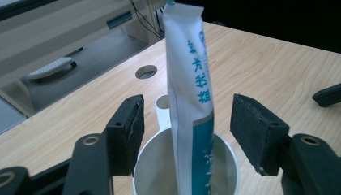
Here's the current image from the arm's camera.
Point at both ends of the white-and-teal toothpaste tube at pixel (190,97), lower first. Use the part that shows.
(196,194) and (183,0)
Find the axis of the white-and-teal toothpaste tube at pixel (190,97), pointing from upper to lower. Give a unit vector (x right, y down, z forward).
x=0.10, y=0.93, z=0.35
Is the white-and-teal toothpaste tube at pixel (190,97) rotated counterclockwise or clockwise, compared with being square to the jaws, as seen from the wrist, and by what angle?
6 deg CCW
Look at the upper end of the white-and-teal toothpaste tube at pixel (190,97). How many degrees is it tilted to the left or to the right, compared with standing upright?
6 deg right
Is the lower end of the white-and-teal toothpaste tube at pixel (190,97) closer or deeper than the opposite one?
deeper
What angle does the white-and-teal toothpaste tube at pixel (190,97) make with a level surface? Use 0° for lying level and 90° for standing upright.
66 deg
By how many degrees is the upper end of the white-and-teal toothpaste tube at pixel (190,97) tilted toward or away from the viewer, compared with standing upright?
23 deg away
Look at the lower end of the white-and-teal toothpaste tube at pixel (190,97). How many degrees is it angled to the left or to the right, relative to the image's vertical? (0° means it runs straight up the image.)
4 deg right
